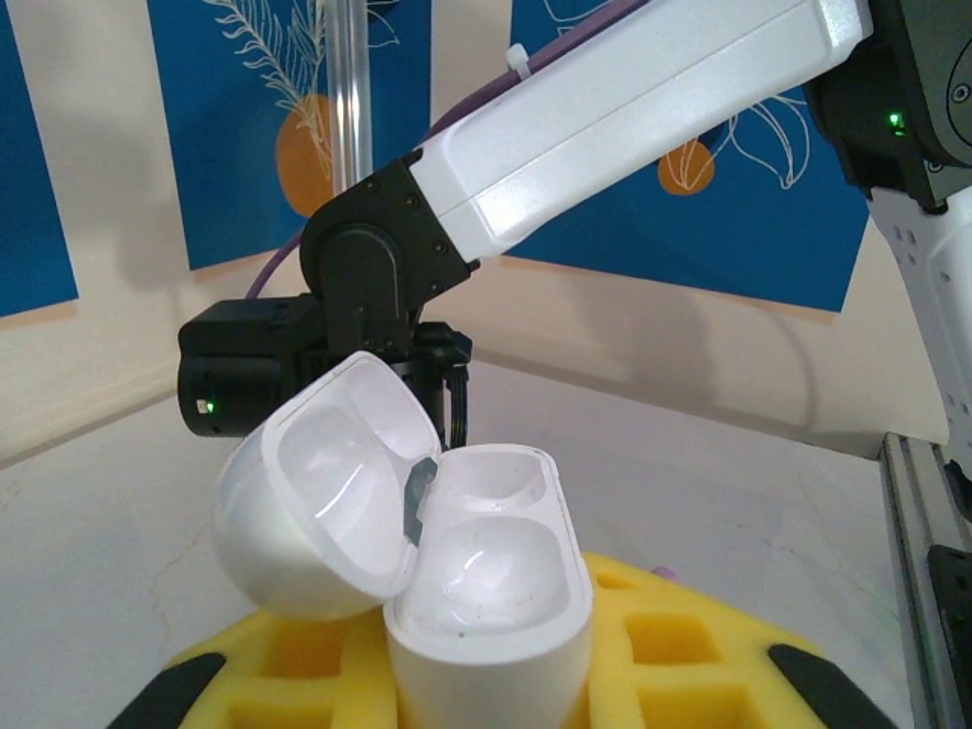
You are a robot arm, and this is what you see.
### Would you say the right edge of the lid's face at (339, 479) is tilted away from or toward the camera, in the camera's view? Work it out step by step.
Normal (right, down, forward): [0.77, -0.61, -0.19]
Result: Away from the camera

